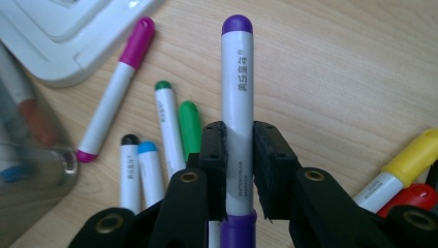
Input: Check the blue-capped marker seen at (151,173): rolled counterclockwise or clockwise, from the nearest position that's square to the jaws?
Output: CCW
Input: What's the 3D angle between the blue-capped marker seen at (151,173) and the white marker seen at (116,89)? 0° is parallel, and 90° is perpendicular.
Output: 36°
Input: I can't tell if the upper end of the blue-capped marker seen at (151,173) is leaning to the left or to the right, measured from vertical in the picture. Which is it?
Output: left
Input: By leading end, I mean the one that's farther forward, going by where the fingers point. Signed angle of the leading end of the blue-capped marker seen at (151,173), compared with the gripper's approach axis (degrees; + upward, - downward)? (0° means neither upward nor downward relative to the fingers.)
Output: 59
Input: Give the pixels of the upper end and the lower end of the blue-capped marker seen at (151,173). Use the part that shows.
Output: (146,141) and (156,205)
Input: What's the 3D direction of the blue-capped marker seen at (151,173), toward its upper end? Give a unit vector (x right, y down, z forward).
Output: (-0.22, -0.95, 0.21)
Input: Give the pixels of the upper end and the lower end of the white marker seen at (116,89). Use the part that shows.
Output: (150,19) and (82,162)
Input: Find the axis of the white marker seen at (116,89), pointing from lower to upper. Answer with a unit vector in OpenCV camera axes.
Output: (0.39, -0.91, 0.09)
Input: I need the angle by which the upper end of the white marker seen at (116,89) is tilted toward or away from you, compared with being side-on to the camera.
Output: 3° away
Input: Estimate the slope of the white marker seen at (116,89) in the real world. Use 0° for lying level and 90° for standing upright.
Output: 1°
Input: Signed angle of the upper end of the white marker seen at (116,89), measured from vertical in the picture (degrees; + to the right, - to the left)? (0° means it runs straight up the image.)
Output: 26
